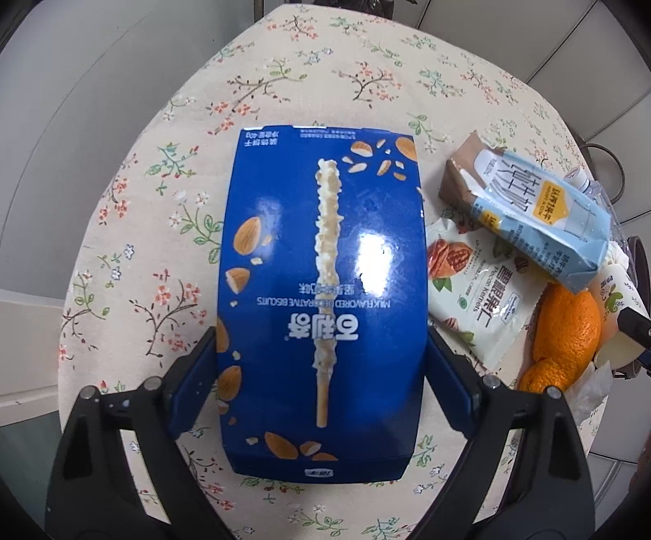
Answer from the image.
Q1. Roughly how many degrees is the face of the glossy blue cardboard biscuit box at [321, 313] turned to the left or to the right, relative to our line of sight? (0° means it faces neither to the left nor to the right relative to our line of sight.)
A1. Right by 1°

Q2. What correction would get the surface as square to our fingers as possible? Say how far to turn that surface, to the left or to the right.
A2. 0°

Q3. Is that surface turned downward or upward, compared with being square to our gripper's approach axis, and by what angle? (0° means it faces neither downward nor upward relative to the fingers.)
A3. Up by 27°

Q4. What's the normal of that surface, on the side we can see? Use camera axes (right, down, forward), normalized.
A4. x=0.03, y=-0.17, z=-0.99

